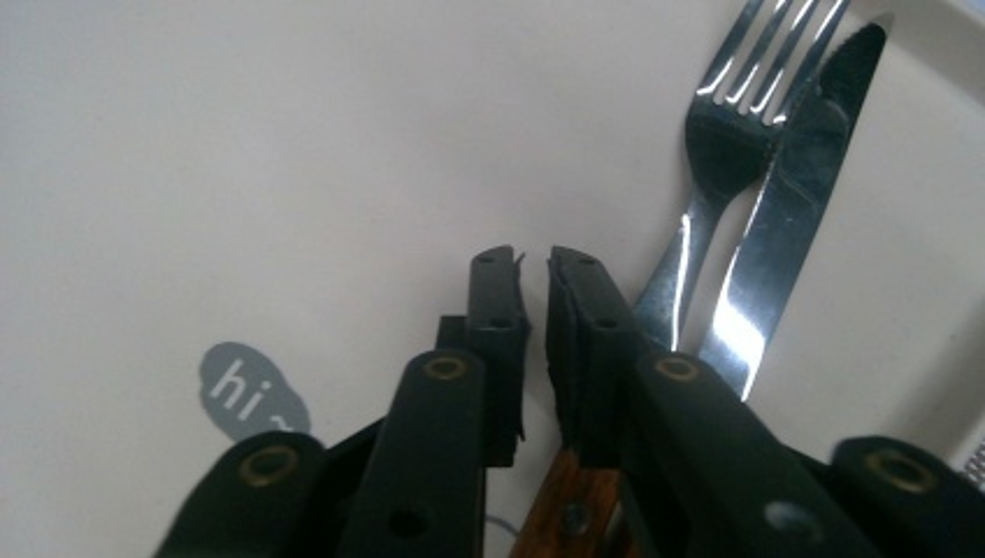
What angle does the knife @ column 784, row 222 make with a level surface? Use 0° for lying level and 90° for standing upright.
0 degrees
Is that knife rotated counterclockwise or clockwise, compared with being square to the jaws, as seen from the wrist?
clockwise
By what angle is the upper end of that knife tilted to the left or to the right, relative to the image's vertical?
22 degrees to the right
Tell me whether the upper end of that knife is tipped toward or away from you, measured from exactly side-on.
away from me
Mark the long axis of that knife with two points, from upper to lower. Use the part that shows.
column 865, row 23 and column 716, row 387
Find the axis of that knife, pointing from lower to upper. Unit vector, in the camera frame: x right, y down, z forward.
[0.45, -0.88, 0.16]
